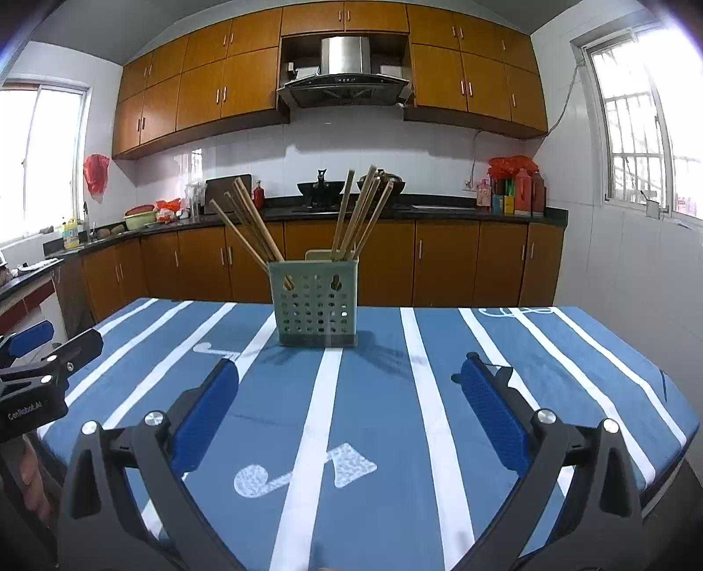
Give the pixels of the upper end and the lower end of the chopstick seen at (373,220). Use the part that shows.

(392,181) and (354,259)

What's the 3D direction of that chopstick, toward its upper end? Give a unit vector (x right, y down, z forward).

[0.36, -0.69, -0.63]

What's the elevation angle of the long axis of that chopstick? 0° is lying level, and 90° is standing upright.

59 degrees

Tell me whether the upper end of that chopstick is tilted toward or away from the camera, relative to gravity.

toward the camera

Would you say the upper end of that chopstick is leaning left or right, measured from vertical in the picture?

right

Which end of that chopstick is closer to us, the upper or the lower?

the upper end

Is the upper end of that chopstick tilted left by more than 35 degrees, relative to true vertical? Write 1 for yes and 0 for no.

0

